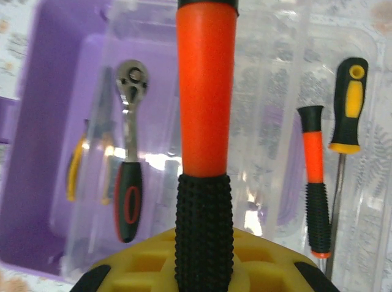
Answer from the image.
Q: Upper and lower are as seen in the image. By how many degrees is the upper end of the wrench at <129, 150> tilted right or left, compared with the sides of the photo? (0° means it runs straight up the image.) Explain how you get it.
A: Ends: upper <133, 60>; lower <126, 242>
Result: 2° right
